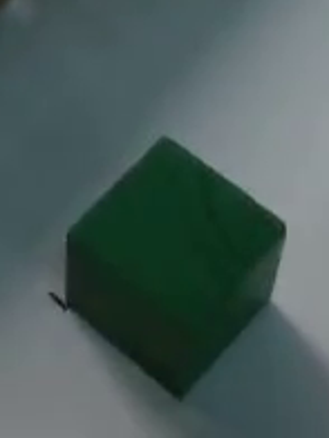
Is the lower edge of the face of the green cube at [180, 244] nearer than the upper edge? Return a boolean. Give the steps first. Normal (right, down, forward): x=0.09, y=-0.49, z=-0.87
Result: True
